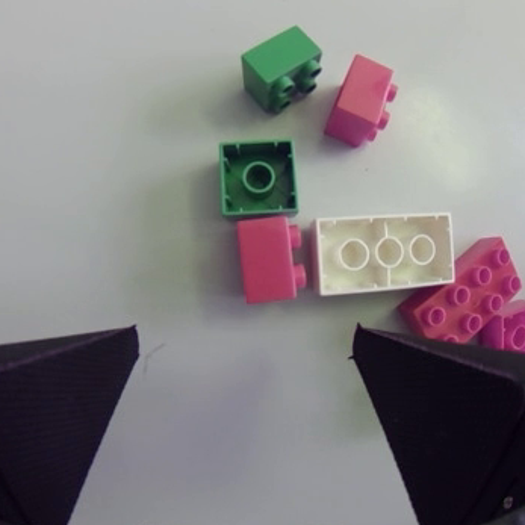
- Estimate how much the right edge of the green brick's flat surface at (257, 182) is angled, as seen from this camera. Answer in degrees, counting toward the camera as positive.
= 4
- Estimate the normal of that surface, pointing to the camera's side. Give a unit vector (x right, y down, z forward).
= x=-0.05, y=0.02, z=-1.00
